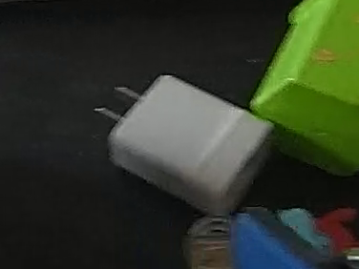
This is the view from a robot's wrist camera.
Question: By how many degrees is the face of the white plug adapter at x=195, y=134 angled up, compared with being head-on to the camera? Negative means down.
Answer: 35

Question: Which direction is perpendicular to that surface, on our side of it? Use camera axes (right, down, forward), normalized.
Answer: x=-0.10, y=-0.58, z=-0.81

